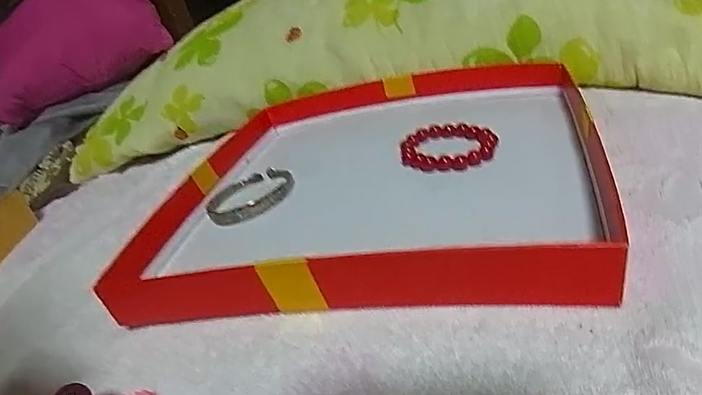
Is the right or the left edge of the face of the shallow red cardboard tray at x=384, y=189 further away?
The left edge.

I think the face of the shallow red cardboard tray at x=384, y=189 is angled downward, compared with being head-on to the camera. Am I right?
No.

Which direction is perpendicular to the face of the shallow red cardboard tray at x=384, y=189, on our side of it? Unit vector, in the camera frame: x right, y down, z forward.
(-0.28, -0.85, -0.45)

